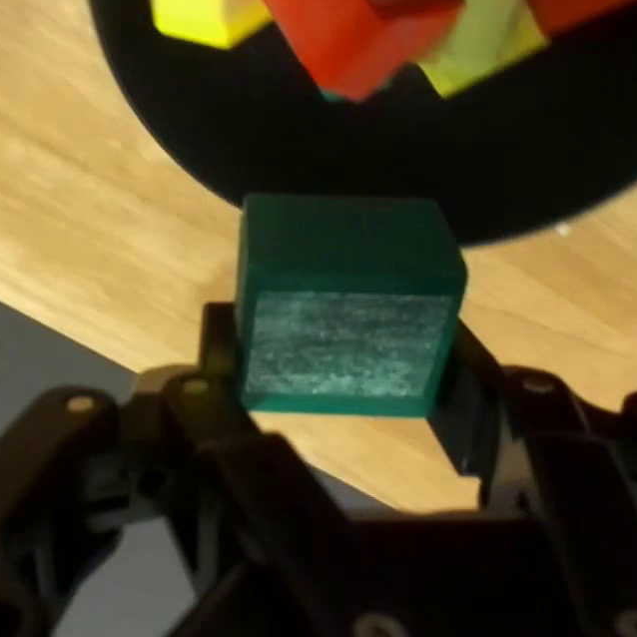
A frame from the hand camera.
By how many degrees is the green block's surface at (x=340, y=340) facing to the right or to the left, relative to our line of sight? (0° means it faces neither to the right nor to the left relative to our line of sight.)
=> to the right by 11°
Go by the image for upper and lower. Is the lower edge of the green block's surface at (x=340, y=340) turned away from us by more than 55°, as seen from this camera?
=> no
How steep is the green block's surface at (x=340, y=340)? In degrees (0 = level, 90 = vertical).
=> 23°
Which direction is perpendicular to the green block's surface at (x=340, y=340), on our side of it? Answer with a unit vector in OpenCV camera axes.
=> [0.13, 0.57, -0.81]
